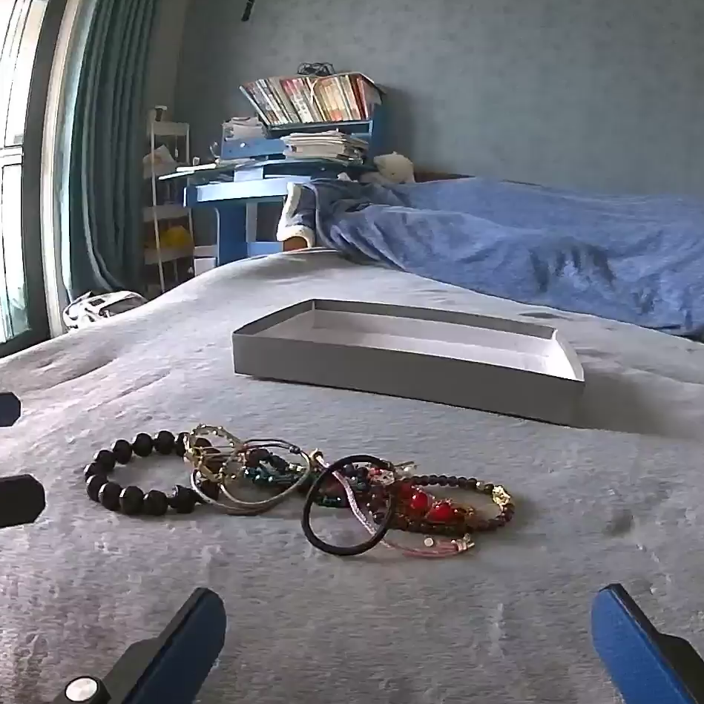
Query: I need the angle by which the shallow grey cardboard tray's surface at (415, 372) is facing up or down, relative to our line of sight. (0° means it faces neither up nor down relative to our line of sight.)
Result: Down by 19°.
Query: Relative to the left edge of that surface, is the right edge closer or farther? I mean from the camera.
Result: Closer.
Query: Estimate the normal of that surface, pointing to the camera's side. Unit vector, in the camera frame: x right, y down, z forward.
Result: [-0.30, 0.28, -0.91]
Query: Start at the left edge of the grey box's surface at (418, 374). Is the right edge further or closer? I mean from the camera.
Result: Closer.
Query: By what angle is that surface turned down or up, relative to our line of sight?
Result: Down by 19°.
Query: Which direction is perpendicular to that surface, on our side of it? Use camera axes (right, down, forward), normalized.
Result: [-0.30, 0.28, -0.91]
